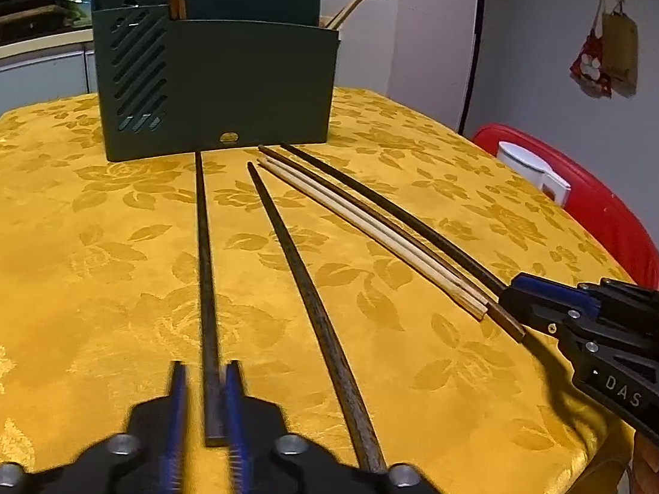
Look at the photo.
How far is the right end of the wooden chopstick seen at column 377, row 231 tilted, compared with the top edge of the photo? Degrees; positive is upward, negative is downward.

-34

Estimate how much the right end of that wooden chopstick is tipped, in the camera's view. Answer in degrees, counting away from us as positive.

-29

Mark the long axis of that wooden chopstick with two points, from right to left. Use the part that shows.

column 485, row 313 and column 259, row 160

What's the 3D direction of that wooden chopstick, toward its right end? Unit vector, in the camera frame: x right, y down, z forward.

(0.70, 0.51, -0.50)

